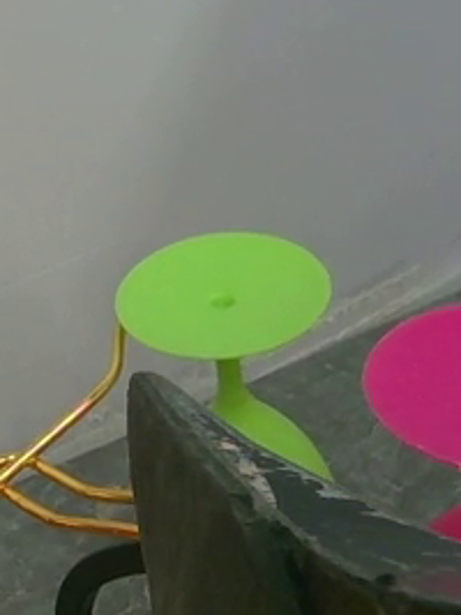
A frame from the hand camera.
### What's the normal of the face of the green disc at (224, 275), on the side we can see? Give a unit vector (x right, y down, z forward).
x=-0.10, y=-0.77, z=-0.63

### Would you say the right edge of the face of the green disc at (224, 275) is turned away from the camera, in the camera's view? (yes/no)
no

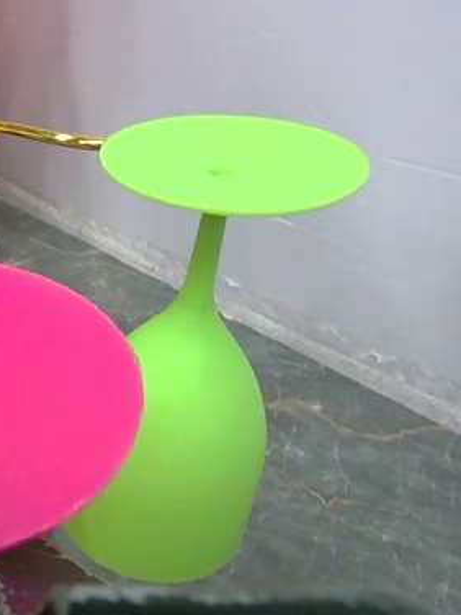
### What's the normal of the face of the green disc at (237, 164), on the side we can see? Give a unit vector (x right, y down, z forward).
x=0.15, y=-0.79, z=-0.60

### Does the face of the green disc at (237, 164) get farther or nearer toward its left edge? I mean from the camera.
nearer

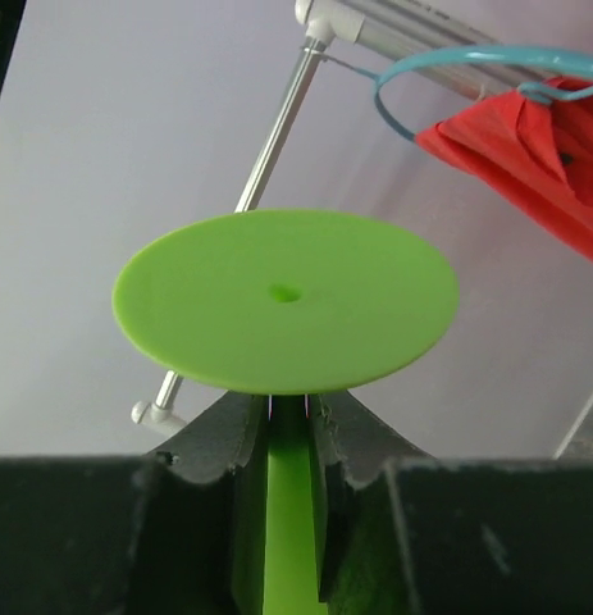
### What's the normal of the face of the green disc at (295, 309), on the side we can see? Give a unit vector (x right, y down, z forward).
x=0.00, y=-0.79, z=-0.61

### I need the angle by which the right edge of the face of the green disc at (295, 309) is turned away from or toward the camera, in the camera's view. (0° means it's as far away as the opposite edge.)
0 deg

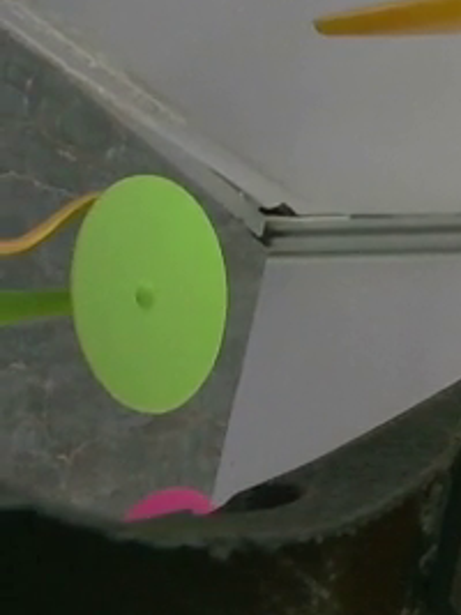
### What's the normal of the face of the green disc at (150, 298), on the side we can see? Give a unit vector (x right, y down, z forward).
x=0.88, y=-0.06, z=-0.48

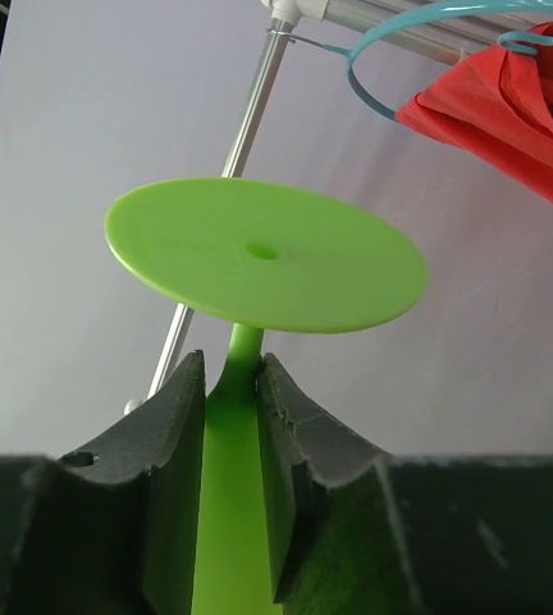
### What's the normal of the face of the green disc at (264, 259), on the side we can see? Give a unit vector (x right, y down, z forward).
x=0.17, y=-0.76, z=-0.62

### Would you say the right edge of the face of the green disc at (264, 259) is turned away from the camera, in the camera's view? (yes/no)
yes

